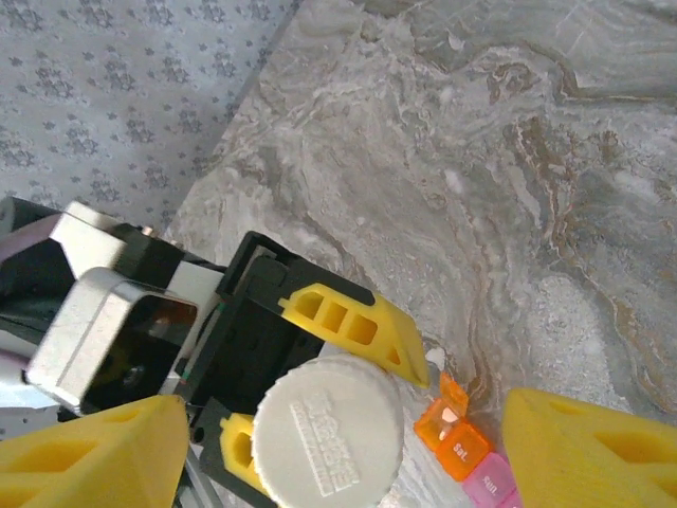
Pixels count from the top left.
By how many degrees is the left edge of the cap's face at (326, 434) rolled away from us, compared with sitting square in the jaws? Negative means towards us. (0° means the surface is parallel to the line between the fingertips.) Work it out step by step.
Normal (right, down, forward): (-0.08, -0.23, -0.97)
Line between the fingertips: (1.00, -0.02, -0.01)
Result: 4
